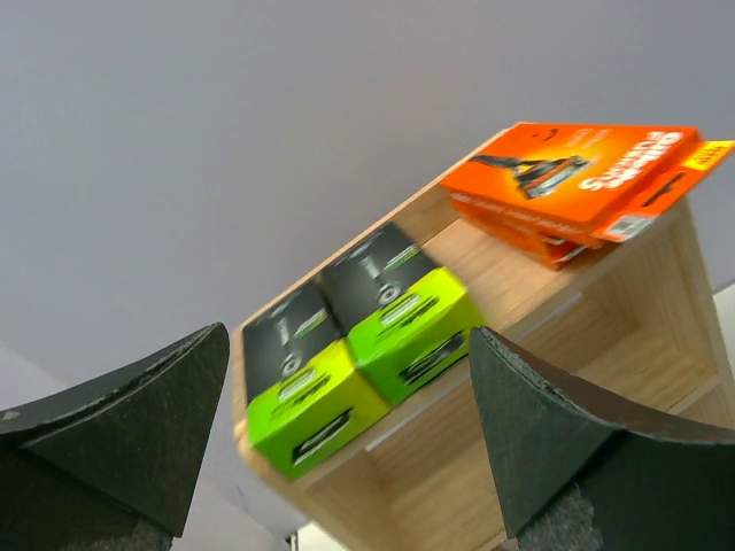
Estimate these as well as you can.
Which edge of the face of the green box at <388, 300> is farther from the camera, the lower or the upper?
The upper edge

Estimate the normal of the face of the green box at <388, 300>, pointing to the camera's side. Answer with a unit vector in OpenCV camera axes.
[-0.52, -0.71, -0.48]

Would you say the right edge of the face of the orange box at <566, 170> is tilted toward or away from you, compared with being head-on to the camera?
Toward me

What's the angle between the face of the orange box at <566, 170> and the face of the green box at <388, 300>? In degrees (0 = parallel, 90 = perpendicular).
0°

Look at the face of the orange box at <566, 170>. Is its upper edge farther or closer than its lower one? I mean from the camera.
Farther

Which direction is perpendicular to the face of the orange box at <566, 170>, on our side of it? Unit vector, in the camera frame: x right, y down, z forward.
[-0.52, -0.71, -0.47]

